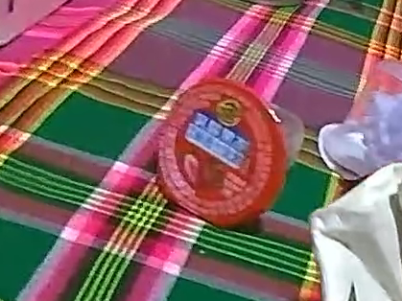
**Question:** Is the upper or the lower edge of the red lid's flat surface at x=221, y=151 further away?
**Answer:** The lower edge

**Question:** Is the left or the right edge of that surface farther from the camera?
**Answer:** The left edge

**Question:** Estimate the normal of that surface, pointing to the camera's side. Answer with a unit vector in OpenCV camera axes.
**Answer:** (-0.54, 0.12, -0.83)

